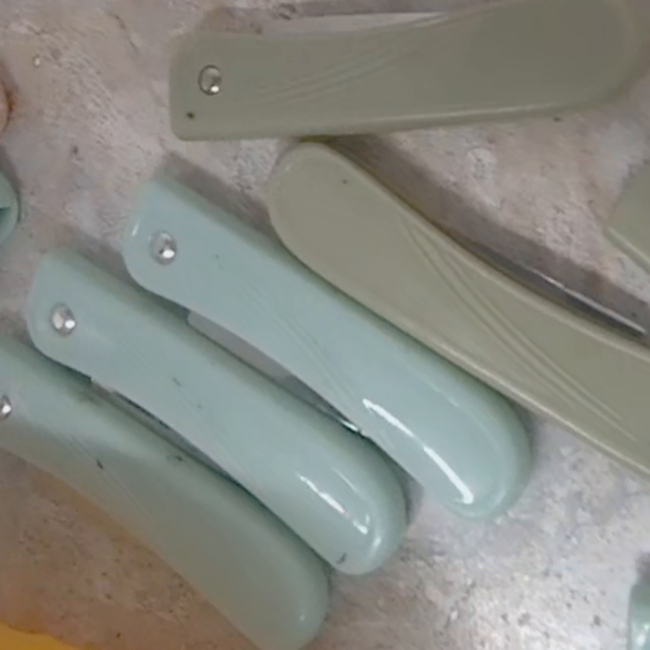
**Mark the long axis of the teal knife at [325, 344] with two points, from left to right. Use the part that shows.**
[134, 204] and [521, 488]

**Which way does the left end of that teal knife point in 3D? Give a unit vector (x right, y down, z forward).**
x=-0.80, y=-0.54, z=0.27

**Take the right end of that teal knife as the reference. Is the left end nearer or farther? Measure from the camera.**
farther

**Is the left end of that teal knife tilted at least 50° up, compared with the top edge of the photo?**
no

